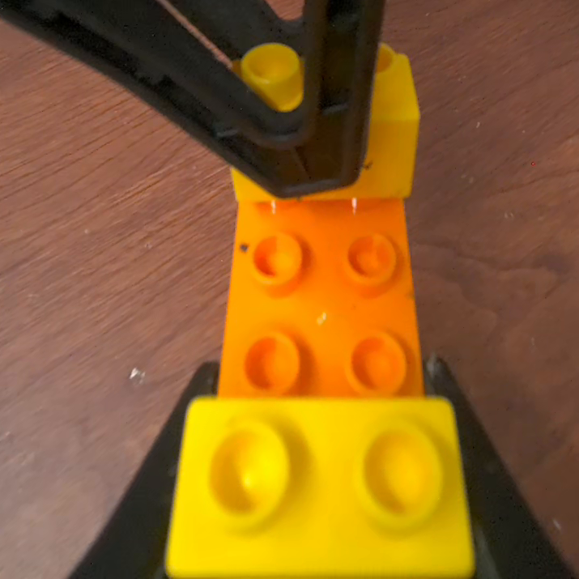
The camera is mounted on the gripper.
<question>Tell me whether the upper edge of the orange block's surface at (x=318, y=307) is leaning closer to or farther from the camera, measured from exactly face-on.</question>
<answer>Farther from the camera</answer>
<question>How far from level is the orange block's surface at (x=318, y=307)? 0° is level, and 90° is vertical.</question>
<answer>1 degree</answer>
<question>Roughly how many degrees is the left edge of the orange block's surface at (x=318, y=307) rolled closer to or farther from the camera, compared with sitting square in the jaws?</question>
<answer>0 degrees</answer>
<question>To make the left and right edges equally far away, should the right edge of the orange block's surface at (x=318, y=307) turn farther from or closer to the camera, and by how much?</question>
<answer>0 degrees</answer>
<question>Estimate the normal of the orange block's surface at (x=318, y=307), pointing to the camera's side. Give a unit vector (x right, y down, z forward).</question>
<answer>x=-0.05, y=-0.38, z=-0.92</answer>
